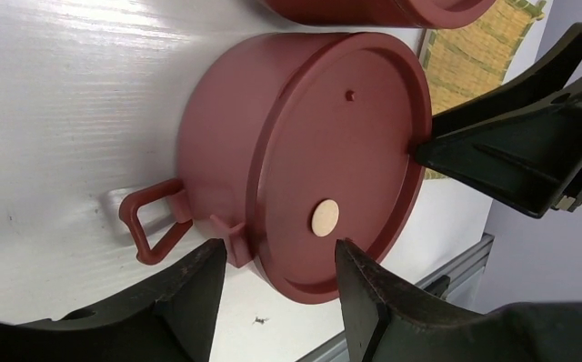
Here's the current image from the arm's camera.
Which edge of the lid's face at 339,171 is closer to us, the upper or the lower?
The upper edge.

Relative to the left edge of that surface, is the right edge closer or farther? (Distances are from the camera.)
Farther.

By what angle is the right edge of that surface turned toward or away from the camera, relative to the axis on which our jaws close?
45 deg away from the camera.

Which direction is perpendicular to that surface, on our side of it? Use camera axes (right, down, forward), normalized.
[0.70, 0.29, -0.65]

